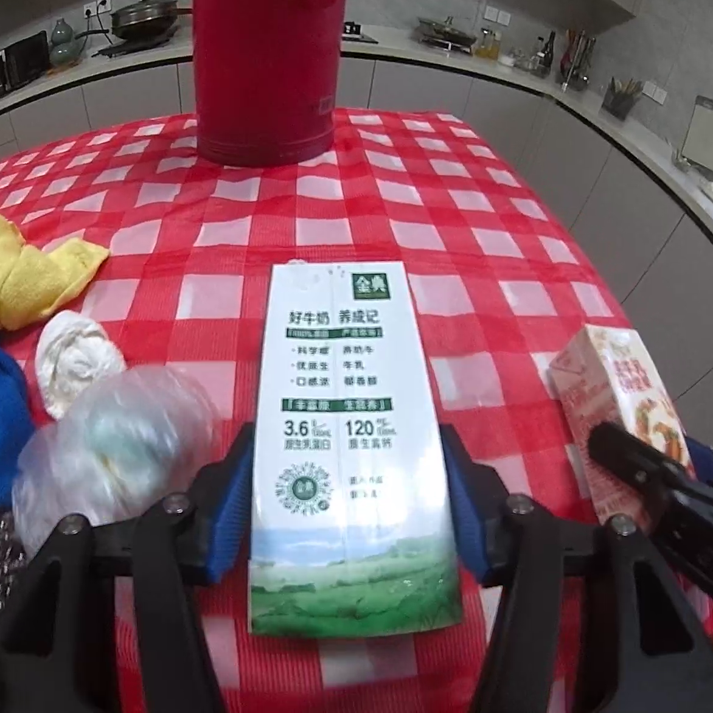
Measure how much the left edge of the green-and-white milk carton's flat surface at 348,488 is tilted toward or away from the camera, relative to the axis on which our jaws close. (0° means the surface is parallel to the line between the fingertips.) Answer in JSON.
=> {"direction": "none", "degrees": 0}
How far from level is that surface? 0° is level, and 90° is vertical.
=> 5°
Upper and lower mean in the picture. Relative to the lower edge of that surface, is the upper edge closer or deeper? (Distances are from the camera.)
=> Deeper
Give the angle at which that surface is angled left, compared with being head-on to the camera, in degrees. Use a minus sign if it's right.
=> -1
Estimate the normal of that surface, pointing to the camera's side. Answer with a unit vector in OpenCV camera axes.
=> [0.03, -0.57, -0.82]
